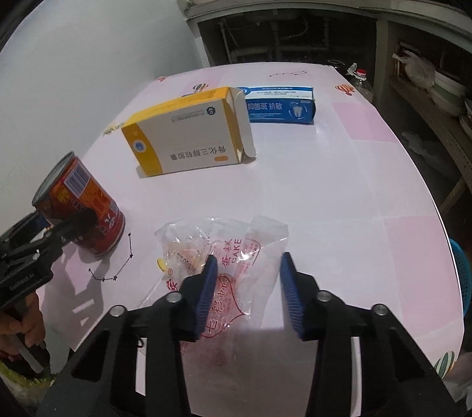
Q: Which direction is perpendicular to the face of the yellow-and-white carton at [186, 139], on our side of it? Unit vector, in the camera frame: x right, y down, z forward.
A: x=-0.09, y=0.76, z=-0.65
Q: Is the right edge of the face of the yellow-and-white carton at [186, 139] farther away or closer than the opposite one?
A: closer
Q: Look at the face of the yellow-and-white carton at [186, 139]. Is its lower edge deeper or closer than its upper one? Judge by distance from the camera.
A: deeper
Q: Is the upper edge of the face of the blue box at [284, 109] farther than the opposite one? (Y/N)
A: N
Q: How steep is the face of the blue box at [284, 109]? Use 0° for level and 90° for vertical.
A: 84 degrees
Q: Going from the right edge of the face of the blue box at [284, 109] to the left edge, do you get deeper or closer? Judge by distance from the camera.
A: deeper
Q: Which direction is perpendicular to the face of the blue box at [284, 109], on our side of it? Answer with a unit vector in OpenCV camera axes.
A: x=-0.31, y=0.75, z=-0.58
